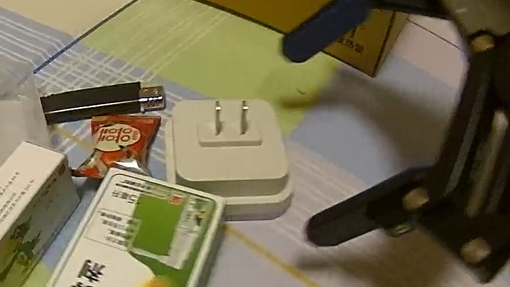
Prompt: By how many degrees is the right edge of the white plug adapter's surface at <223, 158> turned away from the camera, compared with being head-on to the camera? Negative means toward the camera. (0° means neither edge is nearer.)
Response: 7

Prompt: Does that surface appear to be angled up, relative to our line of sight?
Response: yes

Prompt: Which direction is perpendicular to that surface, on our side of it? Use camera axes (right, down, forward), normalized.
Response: (0.15, -0.64, -0.75)

